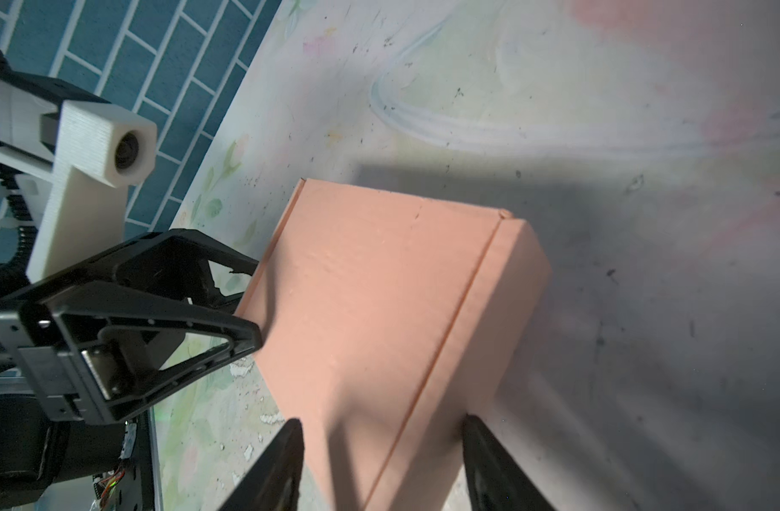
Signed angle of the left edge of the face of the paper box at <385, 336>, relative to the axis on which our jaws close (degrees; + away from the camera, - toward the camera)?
41
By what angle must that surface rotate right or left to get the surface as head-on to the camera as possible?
Turn it 40 degrees right
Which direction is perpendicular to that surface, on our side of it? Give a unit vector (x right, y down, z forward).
x=-0.63, y=-0.38, z=-0.68
